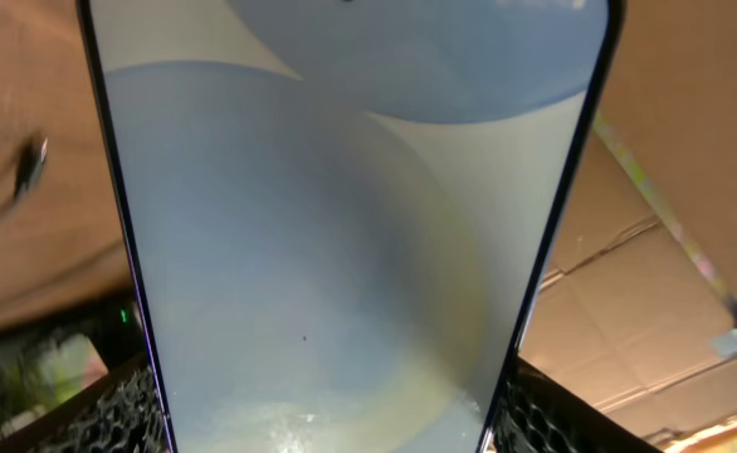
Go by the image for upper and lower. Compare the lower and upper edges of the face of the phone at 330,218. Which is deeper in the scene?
Lower.

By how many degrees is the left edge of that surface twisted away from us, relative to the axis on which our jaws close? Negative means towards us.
-1

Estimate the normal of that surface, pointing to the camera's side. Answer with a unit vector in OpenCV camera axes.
x=0.08, y=0.41, z=-0.91

